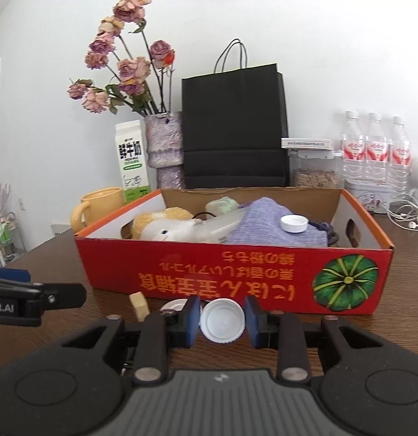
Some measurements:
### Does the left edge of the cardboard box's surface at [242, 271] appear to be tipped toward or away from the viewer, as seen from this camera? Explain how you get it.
Normal (right, down, forward): [-0.29, 0.37, -0.88]
Result: Away.

